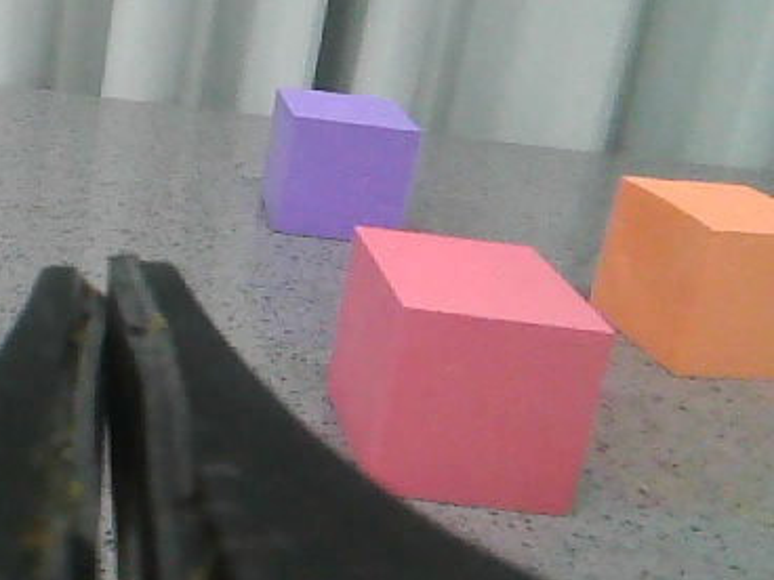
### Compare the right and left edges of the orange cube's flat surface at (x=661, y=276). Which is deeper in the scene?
the left edge

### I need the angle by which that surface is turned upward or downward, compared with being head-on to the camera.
upward by 4 degrees

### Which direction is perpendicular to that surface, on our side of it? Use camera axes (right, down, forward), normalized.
[-0.90, -0.06, -0.43]

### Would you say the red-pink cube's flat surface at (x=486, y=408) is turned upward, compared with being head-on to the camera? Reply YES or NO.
NO

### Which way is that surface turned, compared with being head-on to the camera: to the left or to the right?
to the right

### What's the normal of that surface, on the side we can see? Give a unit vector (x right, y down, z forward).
[0.20, 0.42, -0.89]

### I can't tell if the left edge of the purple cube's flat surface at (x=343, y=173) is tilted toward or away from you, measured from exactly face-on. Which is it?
toward me

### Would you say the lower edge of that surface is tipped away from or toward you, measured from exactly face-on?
away from me

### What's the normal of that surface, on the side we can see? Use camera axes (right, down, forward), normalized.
[0.24, 0.42, -0.88]

